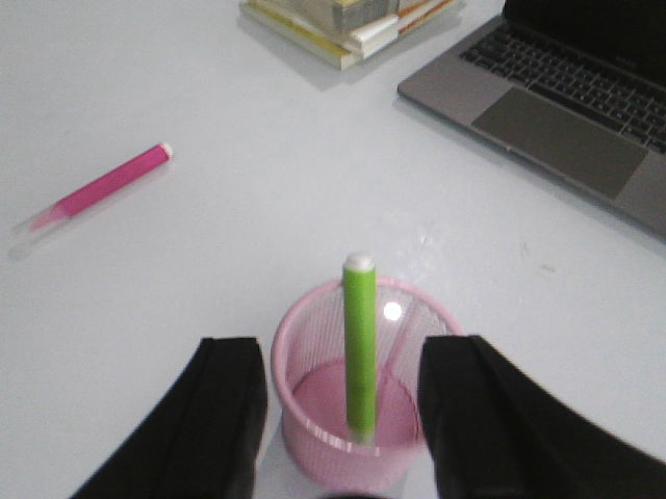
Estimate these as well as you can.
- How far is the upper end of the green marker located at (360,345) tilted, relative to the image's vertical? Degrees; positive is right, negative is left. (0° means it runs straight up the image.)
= -1
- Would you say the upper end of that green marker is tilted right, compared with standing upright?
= no
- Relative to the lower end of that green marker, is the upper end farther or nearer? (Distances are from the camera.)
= nearer
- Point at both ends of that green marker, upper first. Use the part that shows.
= (359,254) and (361,444)
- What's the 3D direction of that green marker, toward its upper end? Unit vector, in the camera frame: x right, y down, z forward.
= (-0.03, -0.93, -0.37)
